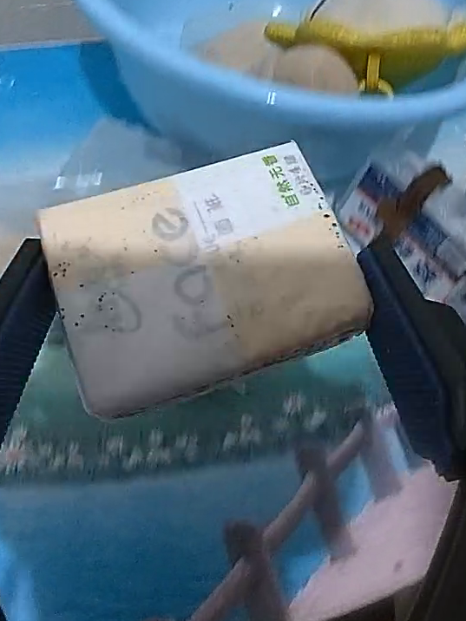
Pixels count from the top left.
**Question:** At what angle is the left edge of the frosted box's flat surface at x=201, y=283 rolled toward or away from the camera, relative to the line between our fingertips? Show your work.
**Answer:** Normal (right, down, forward): [0.08, -0.23, -0.97]
Line between the fingertips: [1.00, -0.01, 0.07]
Result: 1 degree toward the camera.

